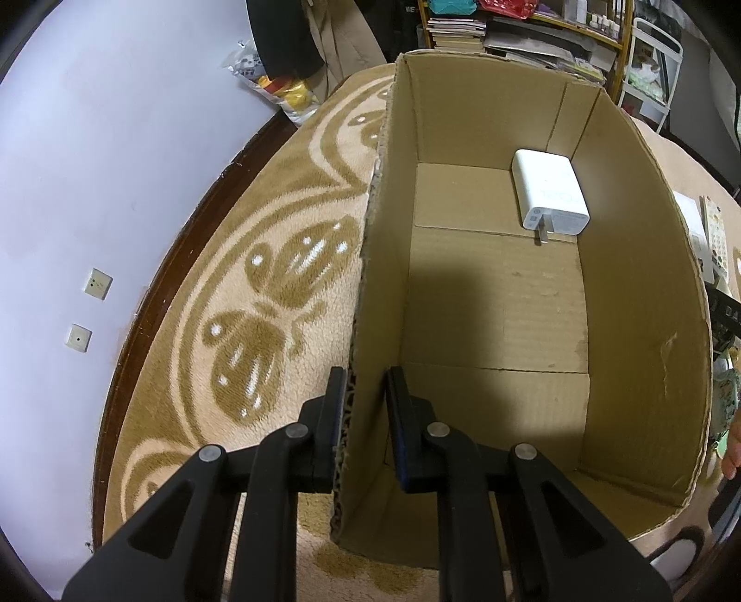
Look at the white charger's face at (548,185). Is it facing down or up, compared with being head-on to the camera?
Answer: up
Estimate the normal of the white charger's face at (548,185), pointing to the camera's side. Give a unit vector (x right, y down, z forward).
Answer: [-0.21, -0.33, -0.92]
